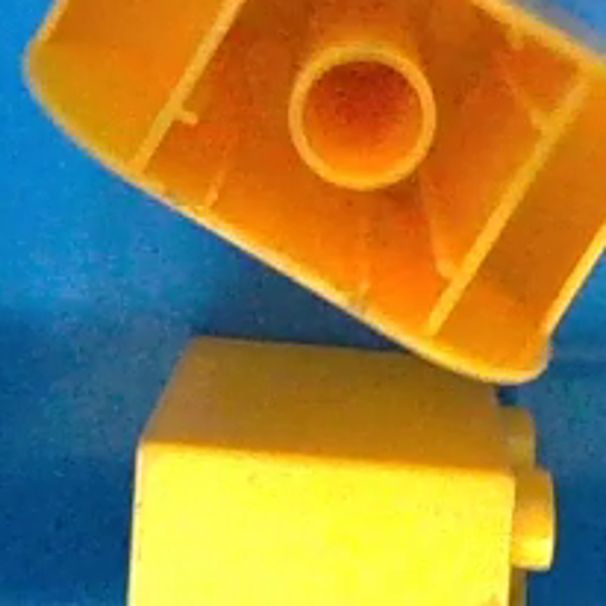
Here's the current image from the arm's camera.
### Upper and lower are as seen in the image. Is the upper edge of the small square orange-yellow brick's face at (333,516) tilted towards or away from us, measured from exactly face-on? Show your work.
Normal (right, down, forward): (-0.05, 0.28, -0.96)
Result: Towards

